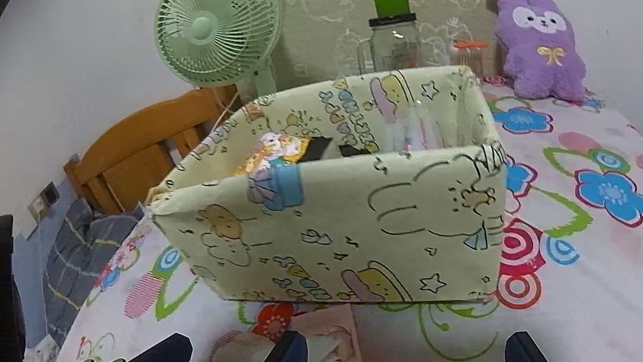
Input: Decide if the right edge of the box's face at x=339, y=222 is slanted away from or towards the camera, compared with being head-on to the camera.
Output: Towards the camera.
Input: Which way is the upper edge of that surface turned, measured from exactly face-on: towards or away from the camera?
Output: Towards the camera.
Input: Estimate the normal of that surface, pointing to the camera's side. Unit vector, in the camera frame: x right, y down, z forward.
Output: [-0.25, 0.56, -0.79]
